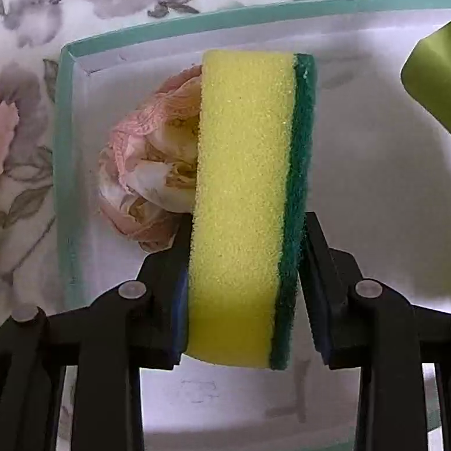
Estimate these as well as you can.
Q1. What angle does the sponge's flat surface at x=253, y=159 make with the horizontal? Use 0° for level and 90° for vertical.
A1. 19°.

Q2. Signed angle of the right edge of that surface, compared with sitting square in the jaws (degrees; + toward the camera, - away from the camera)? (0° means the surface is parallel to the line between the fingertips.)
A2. 7

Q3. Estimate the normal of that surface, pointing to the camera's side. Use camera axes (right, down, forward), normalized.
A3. (-0.15, 0.22, -0.96)

